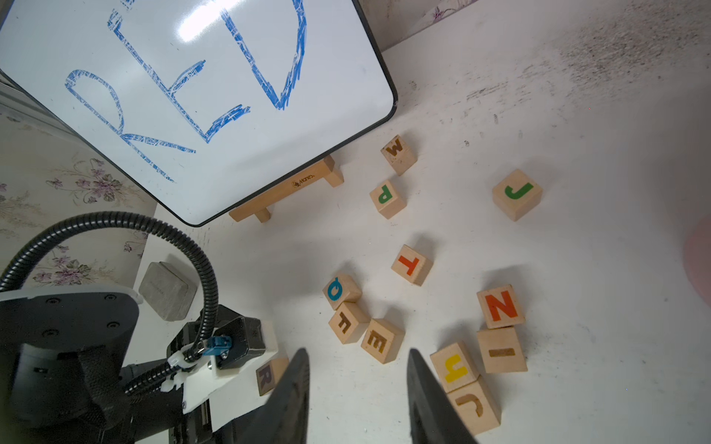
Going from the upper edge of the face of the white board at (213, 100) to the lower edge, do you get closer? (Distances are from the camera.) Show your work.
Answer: Normal (right, down, forward): (-0.07, 0.68, -0.73)
Result: No
